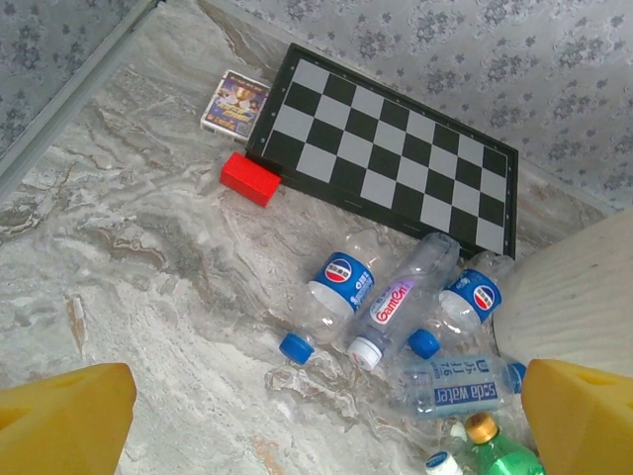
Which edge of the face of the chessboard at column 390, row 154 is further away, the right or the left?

The right edge.

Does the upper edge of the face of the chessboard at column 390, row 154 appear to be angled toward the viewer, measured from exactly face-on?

Nope.

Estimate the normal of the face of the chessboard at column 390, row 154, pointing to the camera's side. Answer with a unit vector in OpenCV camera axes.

(0.30, -0.34, -0.89)

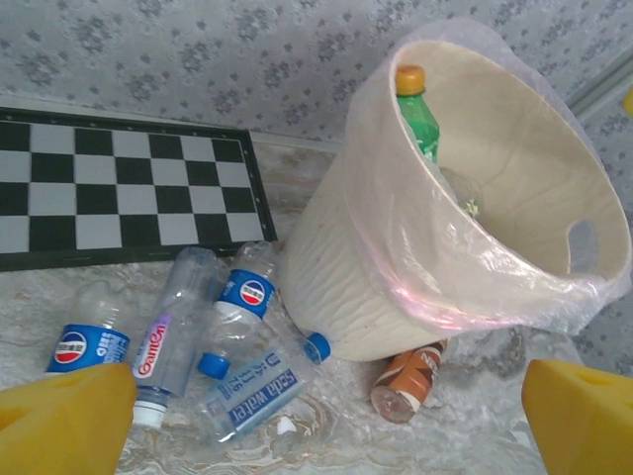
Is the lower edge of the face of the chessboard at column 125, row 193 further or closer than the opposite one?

Closer.

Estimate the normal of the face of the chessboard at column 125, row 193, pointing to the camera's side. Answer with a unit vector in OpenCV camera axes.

(0.42, -0.48, -0.77)

